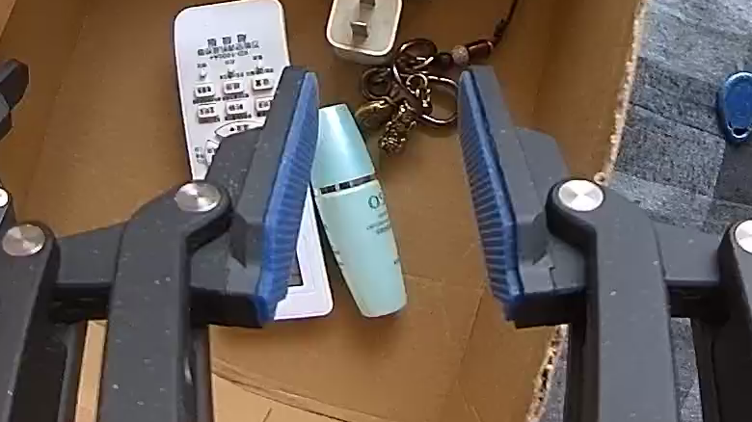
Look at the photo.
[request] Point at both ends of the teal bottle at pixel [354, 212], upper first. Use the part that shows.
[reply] [329, 105] and [382, 316]
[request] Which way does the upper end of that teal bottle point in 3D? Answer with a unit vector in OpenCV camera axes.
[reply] (-0.23, -0.97, -0.13)
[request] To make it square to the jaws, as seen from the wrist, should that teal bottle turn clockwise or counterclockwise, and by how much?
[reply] Turn it 16 deg clockwise.
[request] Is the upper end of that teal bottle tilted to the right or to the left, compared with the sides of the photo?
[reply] To the left.
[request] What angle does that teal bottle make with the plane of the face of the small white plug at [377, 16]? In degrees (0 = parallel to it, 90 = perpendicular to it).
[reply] 3 deg.
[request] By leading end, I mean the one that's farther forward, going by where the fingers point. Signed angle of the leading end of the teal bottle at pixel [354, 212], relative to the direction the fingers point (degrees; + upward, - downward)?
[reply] 56
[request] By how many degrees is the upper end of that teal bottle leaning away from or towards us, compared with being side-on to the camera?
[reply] 7 deg towards us.
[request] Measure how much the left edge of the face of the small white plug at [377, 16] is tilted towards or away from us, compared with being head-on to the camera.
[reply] 2 deg away from us.
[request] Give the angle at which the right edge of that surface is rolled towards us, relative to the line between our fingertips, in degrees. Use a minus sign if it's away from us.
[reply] 1
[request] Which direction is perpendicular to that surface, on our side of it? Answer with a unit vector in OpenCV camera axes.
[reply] (-0.04, 0.08, -1.00)
